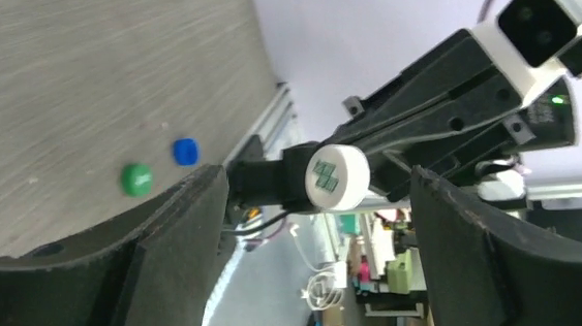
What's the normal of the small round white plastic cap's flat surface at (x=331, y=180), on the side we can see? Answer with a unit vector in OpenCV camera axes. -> (-0.77, -0.07, -0.64)
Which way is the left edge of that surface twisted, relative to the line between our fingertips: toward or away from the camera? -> away from the camera
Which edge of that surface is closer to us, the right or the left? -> the right edge
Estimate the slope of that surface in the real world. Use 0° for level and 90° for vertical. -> 60°
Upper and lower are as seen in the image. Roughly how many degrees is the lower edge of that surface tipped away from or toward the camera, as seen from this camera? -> 3° toward the camera
